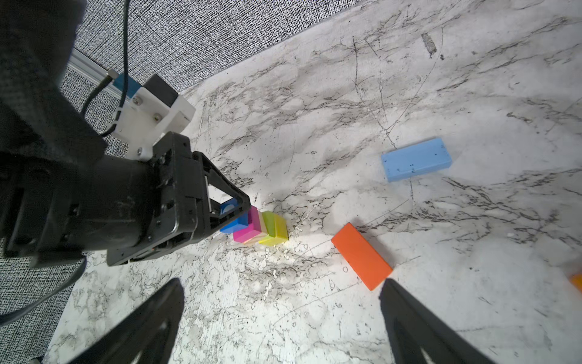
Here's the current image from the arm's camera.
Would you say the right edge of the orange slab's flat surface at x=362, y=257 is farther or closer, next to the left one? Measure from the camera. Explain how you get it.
Normal (right, down, forward): (-0.47, -0.35, -0.81)
Result: closer
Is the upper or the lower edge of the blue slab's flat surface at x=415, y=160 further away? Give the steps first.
Normal (right, down, forward): (-0.46, -0.36, -0.81)
Result: upper
